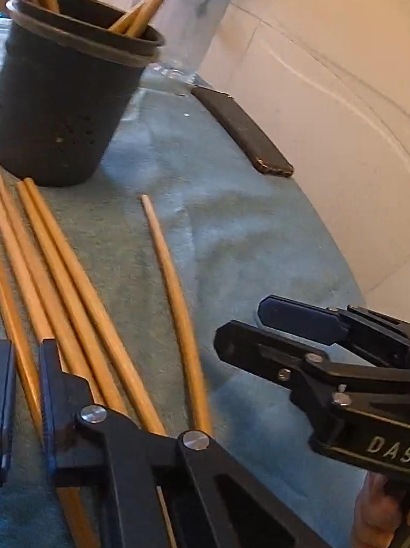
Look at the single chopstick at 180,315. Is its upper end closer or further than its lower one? further
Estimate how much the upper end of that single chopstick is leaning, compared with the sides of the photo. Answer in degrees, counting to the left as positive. 14
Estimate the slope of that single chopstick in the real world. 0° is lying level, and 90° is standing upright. 1°
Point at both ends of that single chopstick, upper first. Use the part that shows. 143,194 and 202,438
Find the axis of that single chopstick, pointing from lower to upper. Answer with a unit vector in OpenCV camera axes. (-0.30, -0.85, 0.44)
